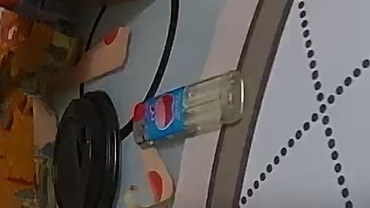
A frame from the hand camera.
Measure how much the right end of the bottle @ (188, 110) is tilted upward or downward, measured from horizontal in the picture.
17° upward

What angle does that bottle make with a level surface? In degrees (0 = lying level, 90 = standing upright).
5°

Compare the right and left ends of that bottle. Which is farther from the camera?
the left end

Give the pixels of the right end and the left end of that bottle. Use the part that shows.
(245, 93) and (131, 129)

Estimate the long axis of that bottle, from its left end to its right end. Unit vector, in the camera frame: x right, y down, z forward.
x=0.74, y=-0.20, z=-0.65

